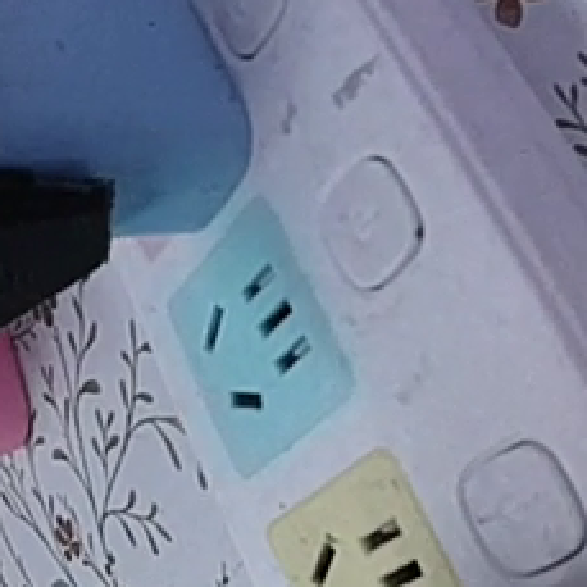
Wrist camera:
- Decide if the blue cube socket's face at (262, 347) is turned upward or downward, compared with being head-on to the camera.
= down
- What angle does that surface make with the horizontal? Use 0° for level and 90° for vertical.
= 0°
